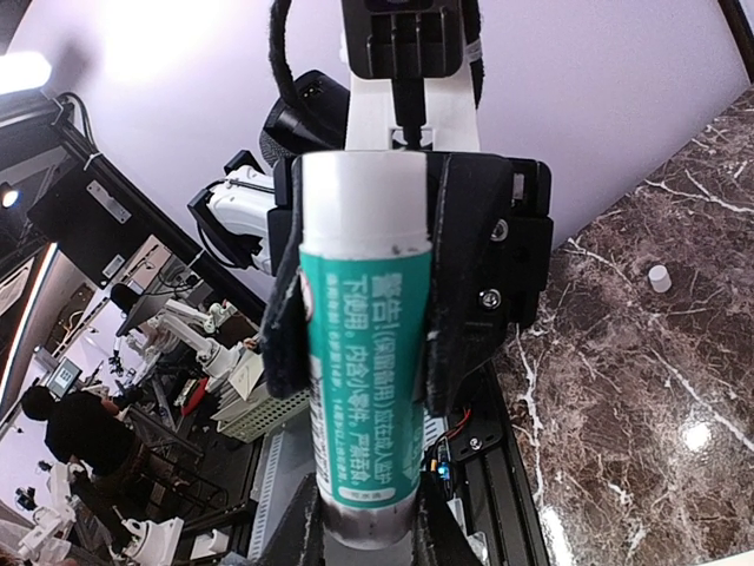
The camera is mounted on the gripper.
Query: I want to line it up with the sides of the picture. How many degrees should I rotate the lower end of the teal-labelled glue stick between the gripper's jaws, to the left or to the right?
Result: 0°
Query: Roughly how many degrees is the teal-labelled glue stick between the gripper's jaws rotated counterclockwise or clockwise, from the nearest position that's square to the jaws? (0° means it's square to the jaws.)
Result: 0°
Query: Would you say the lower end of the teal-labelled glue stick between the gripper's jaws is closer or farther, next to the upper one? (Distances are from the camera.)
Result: farther
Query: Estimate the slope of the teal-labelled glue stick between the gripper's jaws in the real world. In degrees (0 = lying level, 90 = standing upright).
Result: 46°
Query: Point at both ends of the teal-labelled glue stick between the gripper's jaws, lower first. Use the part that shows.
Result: (365, 548) and (365, 151)
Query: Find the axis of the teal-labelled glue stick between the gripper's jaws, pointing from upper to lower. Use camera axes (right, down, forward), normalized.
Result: (-0.01, 0.97, 0.23)
